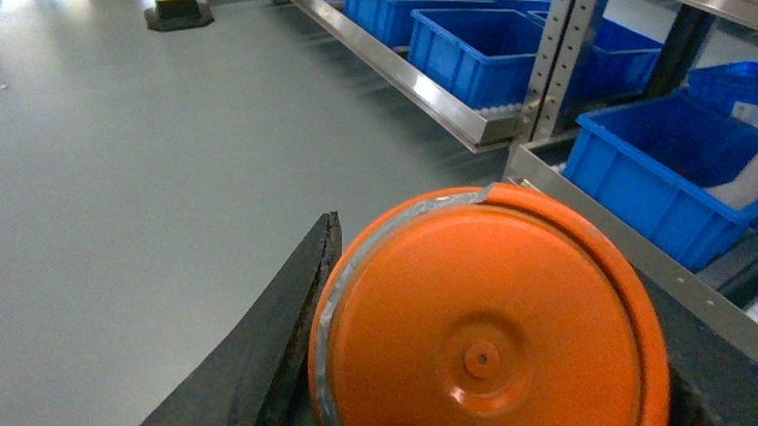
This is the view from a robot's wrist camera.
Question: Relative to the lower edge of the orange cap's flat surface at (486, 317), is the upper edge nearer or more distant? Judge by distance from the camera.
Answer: nearer

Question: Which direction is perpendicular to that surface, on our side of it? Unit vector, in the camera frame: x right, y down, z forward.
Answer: x=-0.08, y=0.08, z=-0.99

